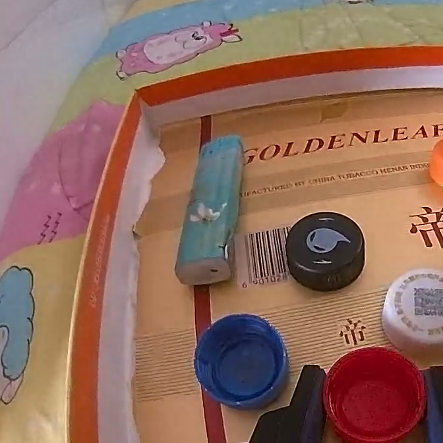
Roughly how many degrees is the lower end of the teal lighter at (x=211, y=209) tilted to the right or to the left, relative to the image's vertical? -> 9° to the left
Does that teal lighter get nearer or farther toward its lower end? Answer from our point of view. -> nearer
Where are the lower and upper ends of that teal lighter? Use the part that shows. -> (x=202, y=286) and (x=225, y=133)
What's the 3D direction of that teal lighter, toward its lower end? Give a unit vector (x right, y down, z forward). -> (-0.08, 0.71, -0.70)
